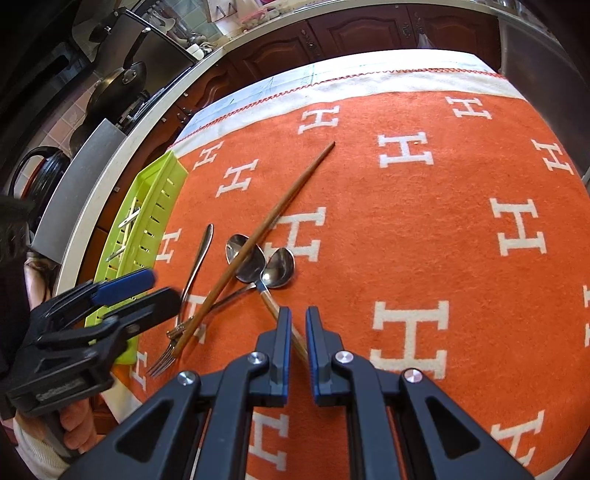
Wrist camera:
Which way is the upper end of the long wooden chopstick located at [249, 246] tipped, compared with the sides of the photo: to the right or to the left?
Right.

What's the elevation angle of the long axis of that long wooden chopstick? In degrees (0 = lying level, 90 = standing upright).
3 degrees.

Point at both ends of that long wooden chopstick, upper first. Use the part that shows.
[334, 142] and [172, 356]

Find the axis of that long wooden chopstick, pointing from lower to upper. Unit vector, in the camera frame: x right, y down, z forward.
(0.59, -0.78, 0.20)

